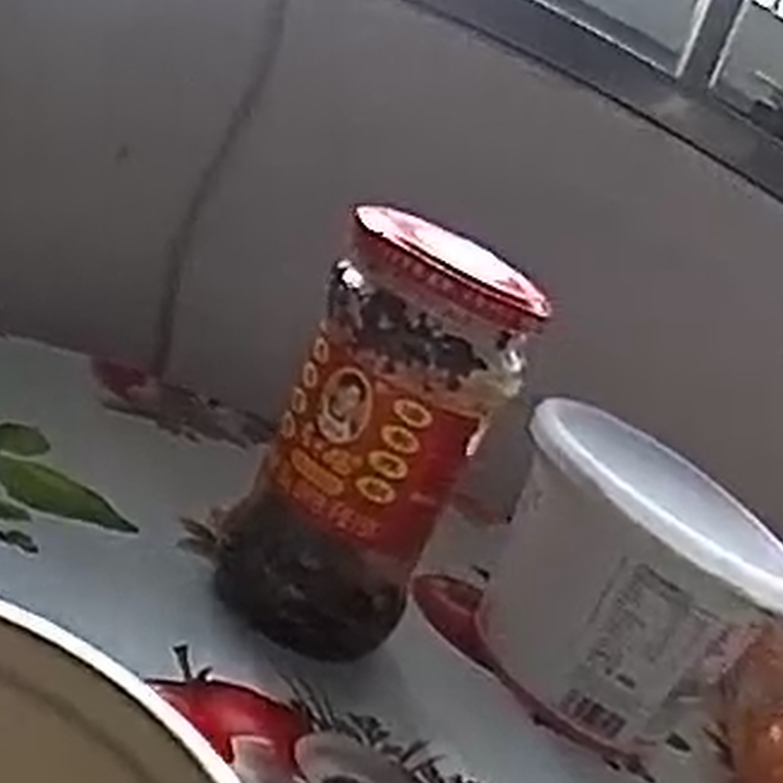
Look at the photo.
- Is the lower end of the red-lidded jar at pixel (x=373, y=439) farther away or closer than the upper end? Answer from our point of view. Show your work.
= Ends: lower (x=281, y=644); upper (x=457, y=233)
Axis, upper to lower (right, down, forward): (-0.41, 0.88, 0.25)
Result: farther away
